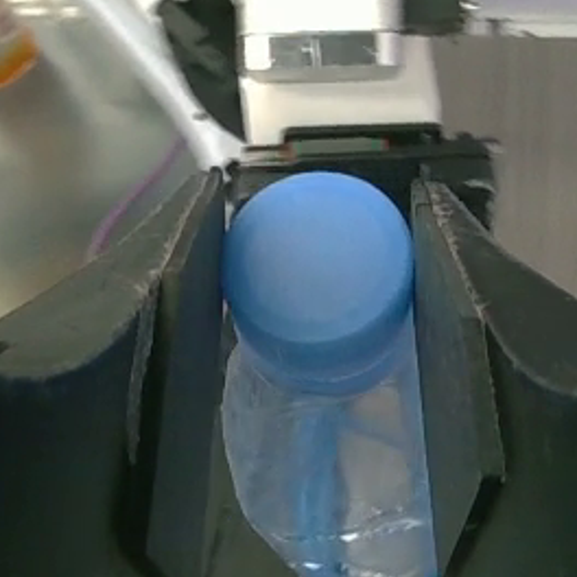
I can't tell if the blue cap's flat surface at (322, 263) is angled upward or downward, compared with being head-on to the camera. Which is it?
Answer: Up
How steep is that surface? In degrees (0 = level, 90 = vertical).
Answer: 13°
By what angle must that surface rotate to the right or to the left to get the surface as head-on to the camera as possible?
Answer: Turn it right by 1°
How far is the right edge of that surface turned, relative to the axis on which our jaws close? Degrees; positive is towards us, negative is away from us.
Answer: 0
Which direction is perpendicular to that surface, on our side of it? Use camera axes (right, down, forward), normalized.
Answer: (-0.05, -0.35, -0.94)
